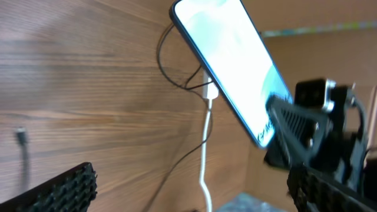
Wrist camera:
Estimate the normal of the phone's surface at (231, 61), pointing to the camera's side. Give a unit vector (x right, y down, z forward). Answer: [0.48, -0.02, -0.87]
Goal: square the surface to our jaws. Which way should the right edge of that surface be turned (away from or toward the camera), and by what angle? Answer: turn it 29 deg toward the camera
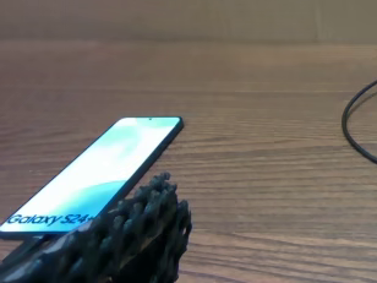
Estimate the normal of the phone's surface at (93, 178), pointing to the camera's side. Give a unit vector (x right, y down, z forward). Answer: [-0.28, -0.80, -0.54]
